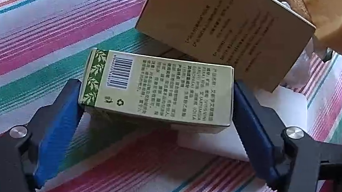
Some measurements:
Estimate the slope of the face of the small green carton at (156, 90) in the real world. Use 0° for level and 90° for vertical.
18 degrees.

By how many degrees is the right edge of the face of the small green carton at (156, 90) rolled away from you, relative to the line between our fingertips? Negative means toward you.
0

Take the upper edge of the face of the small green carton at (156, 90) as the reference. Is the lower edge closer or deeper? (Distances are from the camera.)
Closer.

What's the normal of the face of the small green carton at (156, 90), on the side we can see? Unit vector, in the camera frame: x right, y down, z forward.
x=0.07, y=-0.27, z=-0.96

